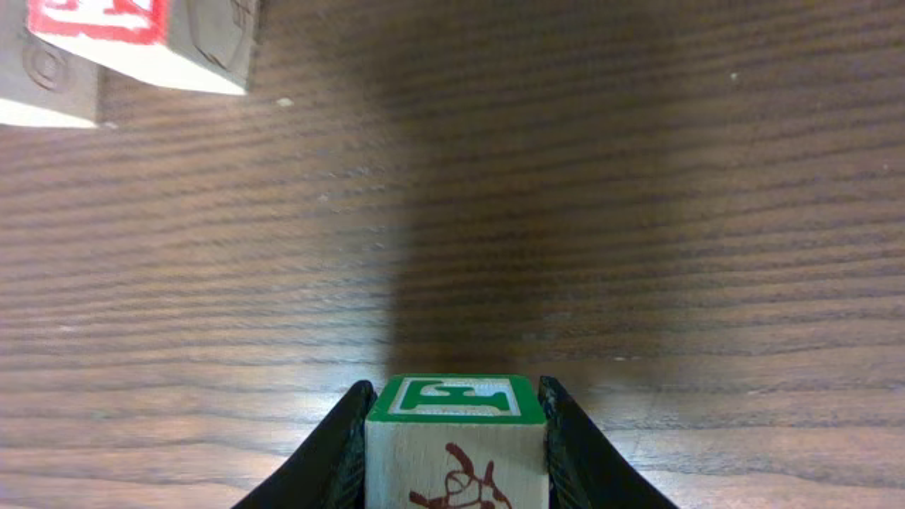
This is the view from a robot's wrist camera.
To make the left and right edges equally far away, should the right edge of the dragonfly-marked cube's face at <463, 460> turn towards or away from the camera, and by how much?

turn it 5 degrees towards the camera

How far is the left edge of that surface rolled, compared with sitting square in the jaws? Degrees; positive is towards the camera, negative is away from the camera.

3

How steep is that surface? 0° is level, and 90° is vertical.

11 degrees

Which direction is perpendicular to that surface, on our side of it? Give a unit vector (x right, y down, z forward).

[0.06, -0.01, -1.00]

